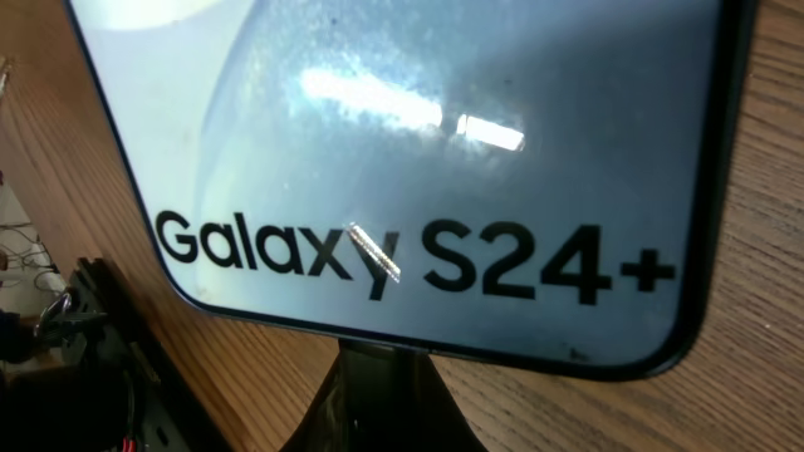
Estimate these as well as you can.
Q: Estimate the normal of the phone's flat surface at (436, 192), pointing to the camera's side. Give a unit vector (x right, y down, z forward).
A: (-0.31, 0.32, -0.90)
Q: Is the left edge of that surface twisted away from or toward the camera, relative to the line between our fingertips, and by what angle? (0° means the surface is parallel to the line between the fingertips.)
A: Away by 18 deg.
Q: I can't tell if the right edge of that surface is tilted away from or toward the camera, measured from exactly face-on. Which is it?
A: Toward.
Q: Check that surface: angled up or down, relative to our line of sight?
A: Down.
